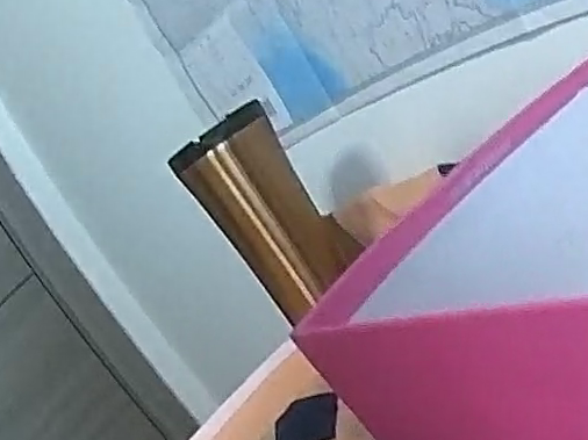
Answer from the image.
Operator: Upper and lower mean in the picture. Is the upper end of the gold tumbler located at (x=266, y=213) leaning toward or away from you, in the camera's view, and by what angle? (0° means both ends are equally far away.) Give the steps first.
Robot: Ends: upper (x=203, y=132); lower (x=332, y=294)
Axis, lower to upper (right, down, forward): [-0.61, -0.76, -0.23]
Result: Toward me by 12°.
